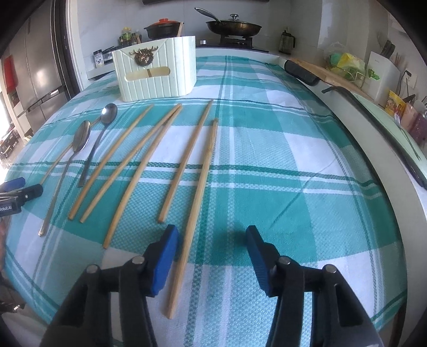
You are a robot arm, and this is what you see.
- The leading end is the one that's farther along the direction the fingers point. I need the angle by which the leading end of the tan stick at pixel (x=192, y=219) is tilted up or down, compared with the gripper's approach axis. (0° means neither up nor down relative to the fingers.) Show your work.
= Ends: upper (x=218, y=118); lower (x=170, y=319)
Axis, lower to upper (right, down, forward): x=0.15, y=-0.74, z=0.66
Fingers: x=-0.02, y=-0.19, z=0.98
Result: 37 degrees up
